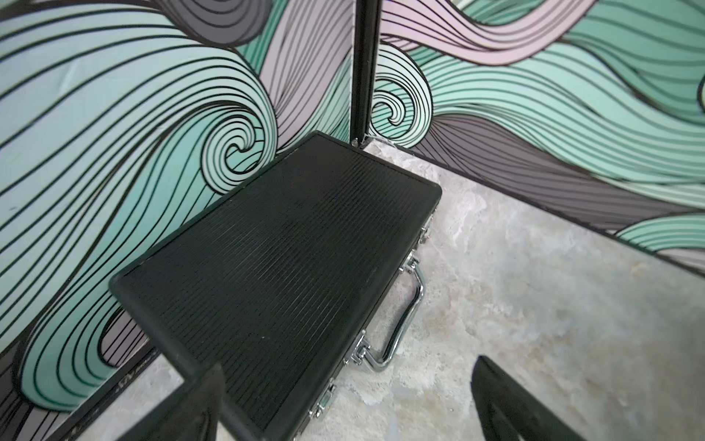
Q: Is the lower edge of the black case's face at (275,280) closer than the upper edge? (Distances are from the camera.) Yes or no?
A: yes
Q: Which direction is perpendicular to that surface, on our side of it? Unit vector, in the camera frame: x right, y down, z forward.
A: (0.03, -0.65, -0.76)
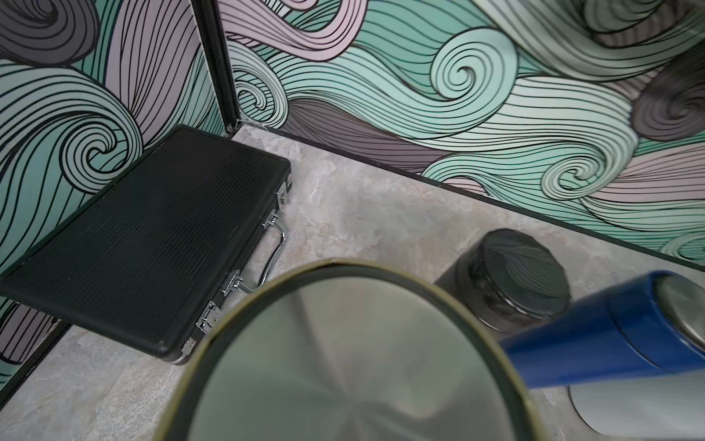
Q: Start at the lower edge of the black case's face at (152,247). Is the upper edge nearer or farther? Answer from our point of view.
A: farther
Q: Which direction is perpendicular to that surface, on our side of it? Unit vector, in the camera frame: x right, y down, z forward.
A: (0.15, -0.59, -0.80)
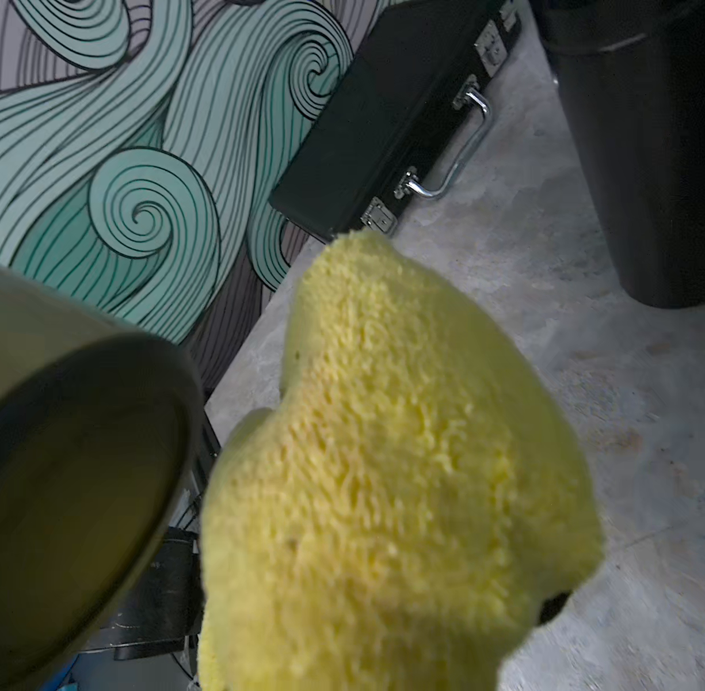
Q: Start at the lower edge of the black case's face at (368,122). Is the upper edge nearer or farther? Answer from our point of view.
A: farther
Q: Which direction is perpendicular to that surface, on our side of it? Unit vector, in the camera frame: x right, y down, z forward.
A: (-0.61, -0.37, -0.70)
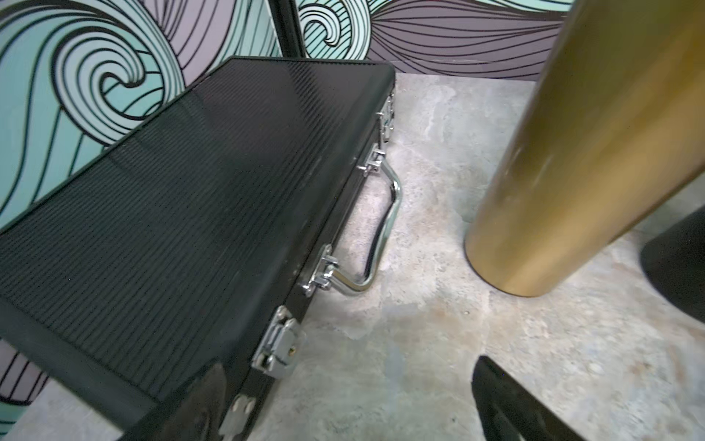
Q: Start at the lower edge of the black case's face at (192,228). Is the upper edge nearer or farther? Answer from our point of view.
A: farther
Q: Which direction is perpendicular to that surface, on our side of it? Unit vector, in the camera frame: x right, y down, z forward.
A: (-0.09, -0.62, -0.78)
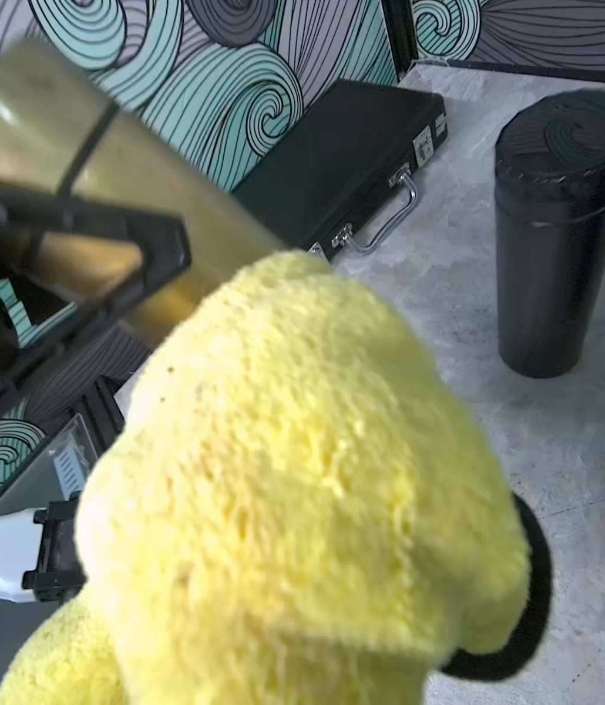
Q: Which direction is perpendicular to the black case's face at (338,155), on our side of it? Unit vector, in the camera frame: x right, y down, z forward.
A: (-0.37, -0.47, -0.80)
